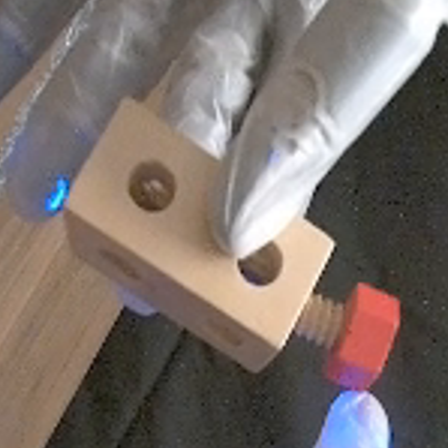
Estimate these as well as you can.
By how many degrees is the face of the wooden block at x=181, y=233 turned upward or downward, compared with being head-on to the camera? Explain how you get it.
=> Normal (right, down, forward): x=0.16, y=-0.36, z=-0.92
Result: Up by 21°
